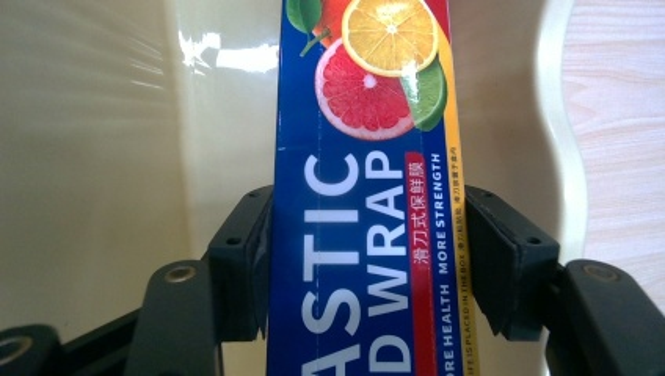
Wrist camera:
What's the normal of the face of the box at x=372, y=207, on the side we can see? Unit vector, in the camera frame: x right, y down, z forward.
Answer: [-0.01, -0.19, -0.98]
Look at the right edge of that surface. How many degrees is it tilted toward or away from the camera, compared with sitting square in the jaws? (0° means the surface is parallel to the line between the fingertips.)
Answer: 0°
